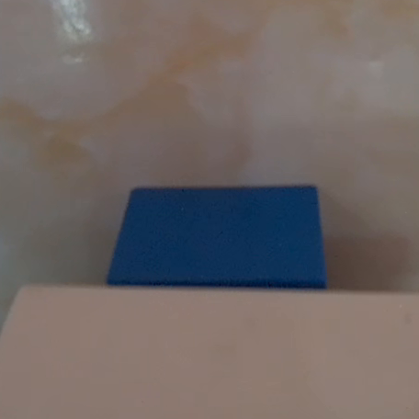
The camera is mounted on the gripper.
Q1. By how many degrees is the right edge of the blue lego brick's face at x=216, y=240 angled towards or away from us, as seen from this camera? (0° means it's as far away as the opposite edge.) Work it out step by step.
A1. Normal (right, down, forward): x=-0.05, y=-0.75, z=-0.66
Result: 4 degrees towards.

